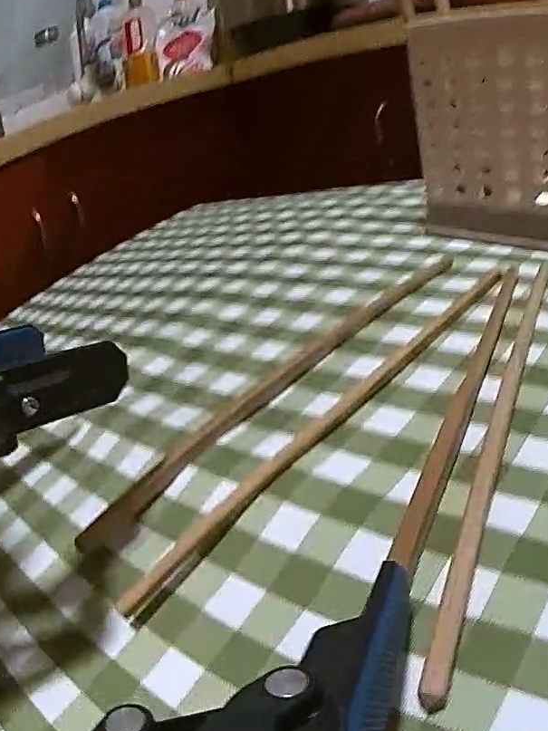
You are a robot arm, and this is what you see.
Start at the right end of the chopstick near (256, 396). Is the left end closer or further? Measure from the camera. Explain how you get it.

Ends: left (79, 551); right (450, 258)
Axis, right to left (right, down, forward): [-0.70, 0.50, -0.51]
Result: closer

